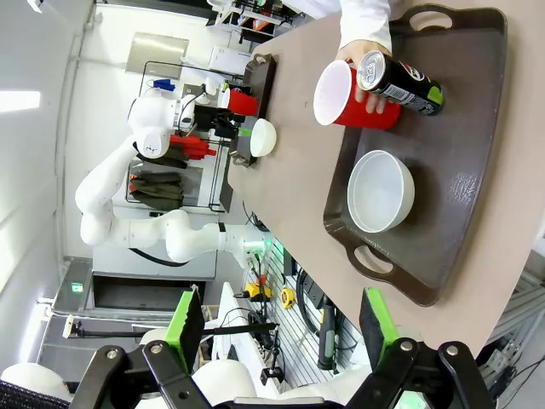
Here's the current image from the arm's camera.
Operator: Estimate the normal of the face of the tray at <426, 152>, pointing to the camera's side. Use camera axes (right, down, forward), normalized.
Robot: x=-0.91, y=-0.08, z=-0.41
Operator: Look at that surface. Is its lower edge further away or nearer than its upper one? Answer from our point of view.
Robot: nearer
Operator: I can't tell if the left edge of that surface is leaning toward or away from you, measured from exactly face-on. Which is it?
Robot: away
